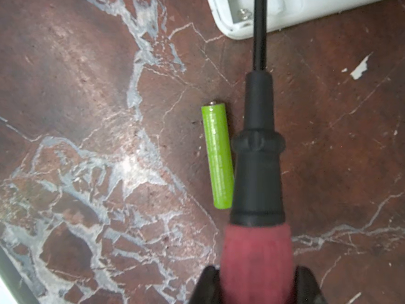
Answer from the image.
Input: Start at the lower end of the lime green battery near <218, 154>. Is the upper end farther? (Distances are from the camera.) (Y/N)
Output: N
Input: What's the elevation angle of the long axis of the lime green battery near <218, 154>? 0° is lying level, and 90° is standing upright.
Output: 0°
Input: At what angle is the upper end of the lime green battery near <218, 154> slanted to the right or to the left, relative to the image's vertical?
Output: 8° left
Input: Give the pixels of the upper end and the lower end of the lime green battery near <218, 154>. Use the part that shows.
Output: <211, 102> and <226, 209>
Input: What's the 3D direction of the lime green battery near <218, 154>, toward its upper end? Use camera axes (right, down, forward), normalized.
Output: [-0.16, -0.97, -0.20]
